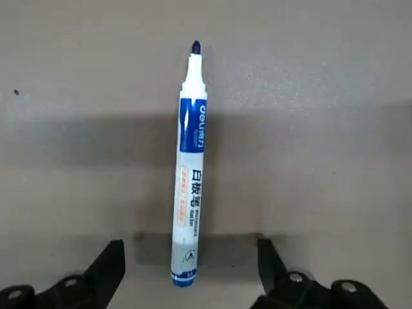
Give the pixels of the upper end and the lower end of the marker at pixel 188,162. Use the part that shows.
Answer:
195,40 and 182,286
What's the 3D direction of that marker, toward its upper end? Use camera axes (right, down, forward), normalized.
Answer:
x=0.06, y=-0.99, z=-0.13
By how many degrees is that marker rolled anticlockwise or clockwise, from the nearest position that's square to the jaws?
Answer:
clockwise by 4 deg
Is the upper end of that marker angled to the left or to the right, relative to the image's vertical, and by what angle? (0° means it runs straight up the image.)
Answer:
right by 3 deg
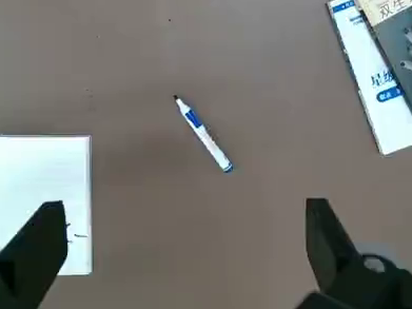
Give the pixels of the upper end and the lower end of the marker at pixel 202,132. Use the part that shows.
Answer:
174,95 and 229,171
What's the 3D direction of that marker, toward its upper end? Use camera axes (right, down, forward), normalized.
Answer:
x=-0.58, y=-0.79, z=-0.20
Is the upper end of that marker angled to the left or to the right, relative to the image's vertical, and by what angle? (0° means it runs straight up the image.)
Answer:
left by 36 deg
